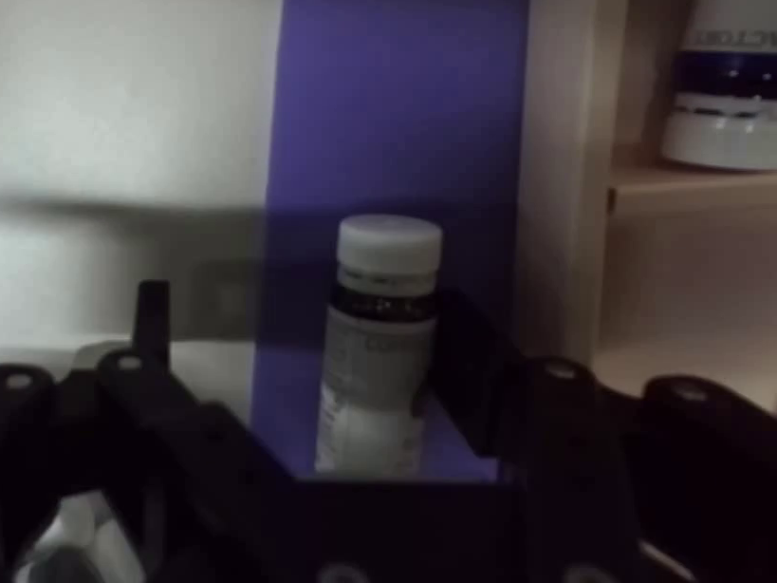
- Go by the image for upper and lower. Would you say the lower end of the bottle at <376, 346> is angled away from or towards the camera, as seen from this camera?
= away
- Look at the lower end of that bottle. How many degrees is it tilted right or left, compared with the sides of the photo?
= 5 deg left
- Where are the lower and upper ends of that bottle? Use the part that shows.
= <363, 482> and <388, 215>
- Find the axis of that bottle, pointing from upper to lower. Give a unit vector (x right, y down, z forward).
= (-0.10, 0.97, 0.24)
